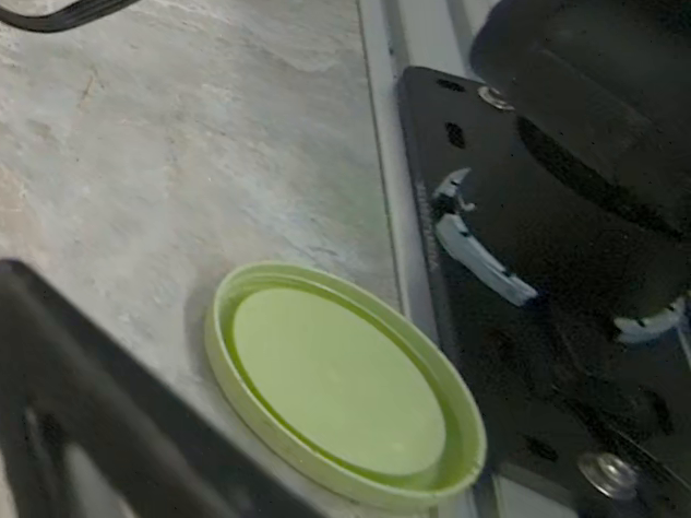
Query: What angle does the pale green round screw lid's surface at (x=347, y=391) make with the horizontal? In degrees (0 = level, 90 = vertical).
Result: 6°.
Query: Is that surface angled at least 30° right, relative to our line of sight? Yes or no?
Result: No.
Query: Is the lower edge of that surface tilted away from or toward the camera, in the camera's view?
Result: Toward the camera.
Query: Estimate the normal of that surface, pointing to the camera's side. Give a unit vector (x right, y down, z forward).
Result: (0.30, -0.58, -0.76)
